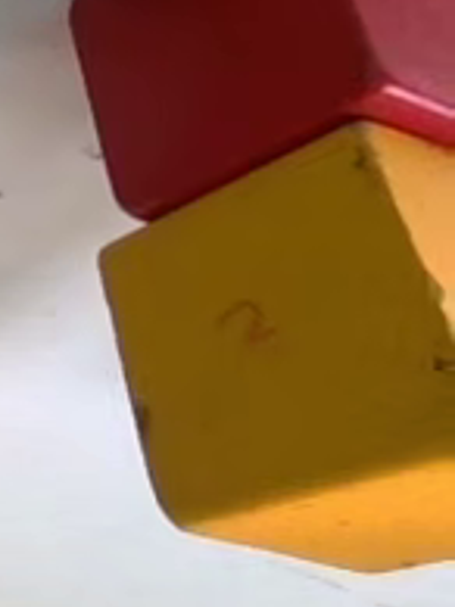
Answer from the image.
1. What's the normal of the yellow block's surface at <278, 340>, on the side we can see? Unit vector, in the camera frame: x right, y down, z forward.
(-0.63, -0.14, -0.77)
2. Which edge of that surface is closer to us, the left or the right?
the right edge
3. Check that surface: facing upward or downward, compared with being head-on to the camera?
upward
